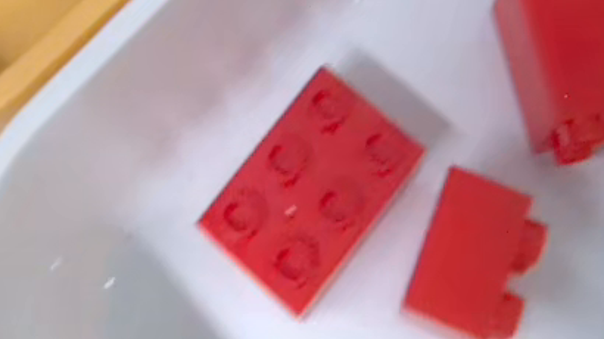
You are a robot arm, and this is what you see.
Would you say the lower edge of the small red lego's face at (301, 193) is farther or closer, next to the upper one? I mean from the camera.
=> closer
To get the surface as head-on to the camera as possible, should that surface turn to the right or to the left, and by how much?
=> turn it right by 4°
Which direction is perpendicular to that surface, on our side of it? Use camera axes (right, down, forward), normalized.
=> (-0.07, -0.20, -0.98)
